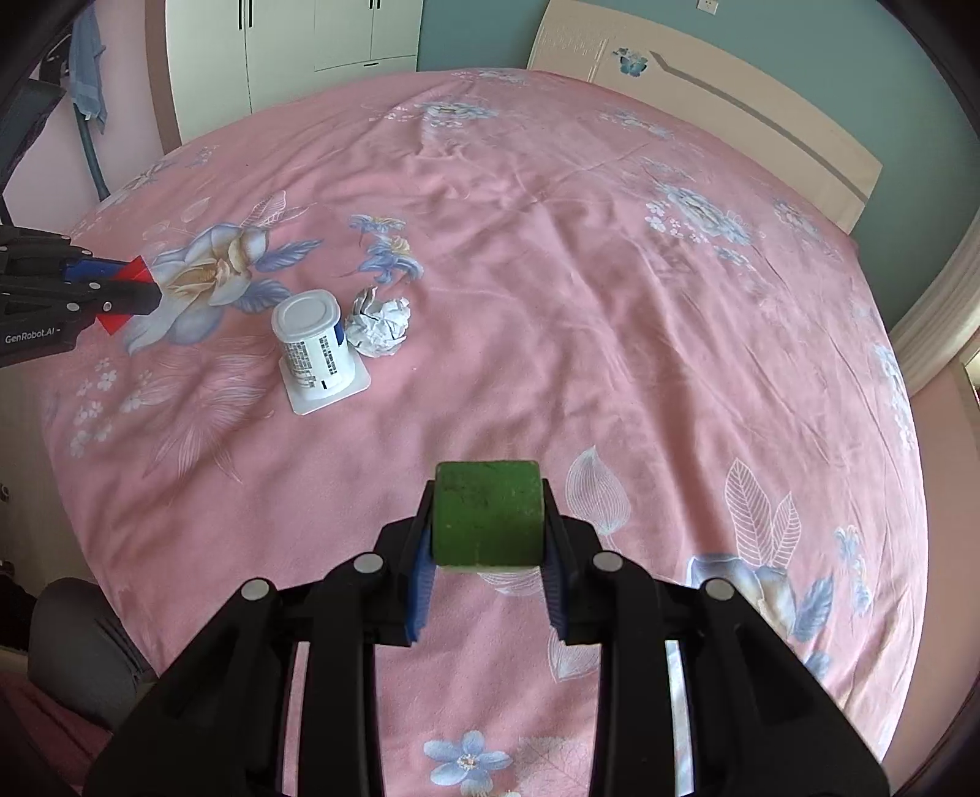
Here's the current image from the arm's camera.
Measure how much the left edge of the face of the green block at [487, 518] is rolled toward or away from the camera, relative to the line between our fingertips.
toward the camera by 4 deg
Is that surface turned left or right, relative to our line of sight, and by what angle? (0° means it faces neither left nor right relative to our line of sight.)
right by 4 deg
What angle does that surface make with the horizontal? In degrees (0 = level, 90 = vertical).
9 deg
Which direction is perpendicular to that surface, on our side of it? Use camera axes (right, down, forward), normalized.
(0.08, -0.41, -0.91)
